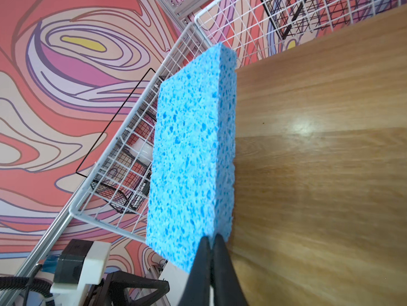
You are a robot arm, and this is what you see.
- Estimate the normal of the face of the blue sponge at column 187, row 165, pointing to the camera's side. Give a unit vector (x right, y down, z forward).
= (-0.71, -0.09, -0.70)
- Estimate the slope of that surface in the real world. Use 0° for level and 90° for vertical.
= 26 degrees
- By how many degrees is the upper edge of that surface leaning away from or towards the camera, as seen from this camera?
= away from the camera by 4 degrees
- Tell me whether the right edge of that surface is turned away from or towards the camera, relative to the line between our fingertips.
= towards the camera
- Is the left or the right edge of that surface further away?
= the left edge
